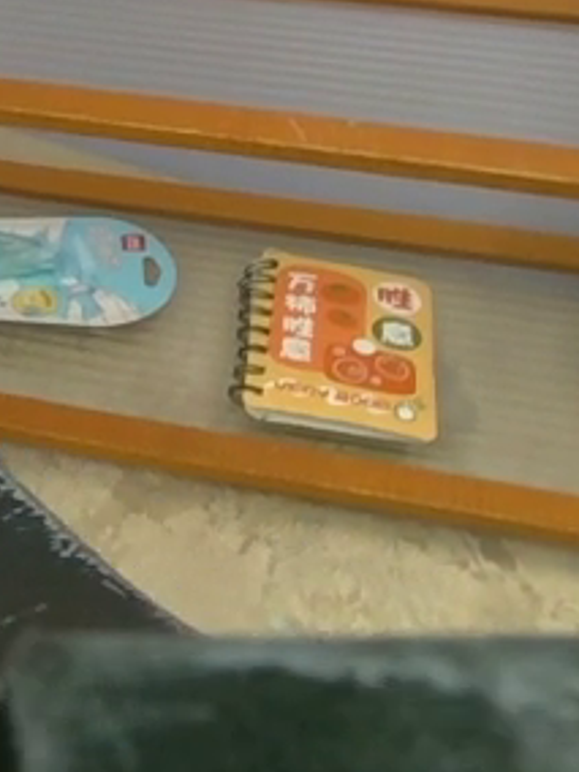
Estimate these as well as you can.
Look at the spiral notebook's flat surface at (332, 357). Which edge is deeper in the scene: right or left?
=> Right.
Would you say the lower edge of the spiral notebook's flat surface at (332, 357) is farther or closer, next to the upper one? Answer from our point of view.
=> Closer.
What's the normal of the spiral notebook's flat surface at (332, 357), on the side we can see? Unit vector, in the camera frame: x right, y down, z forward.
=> (0.19, -0.69, -0.69)
